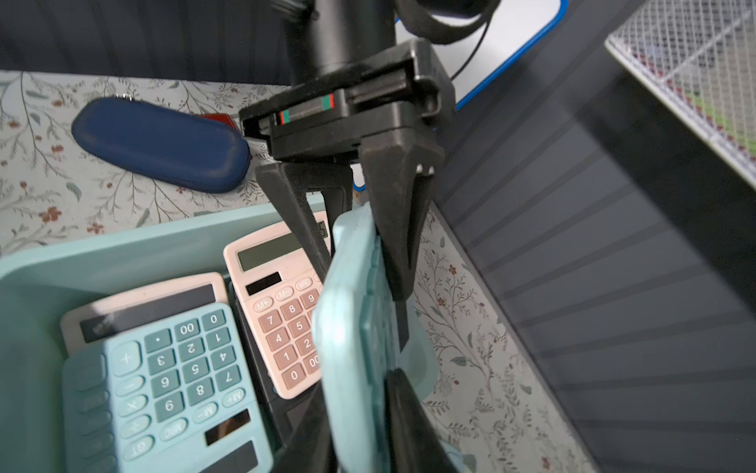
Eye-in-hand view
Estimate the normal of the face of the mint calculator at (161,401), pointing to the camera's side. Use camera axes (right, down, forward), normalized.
(0.40, -0.47, -0.78)

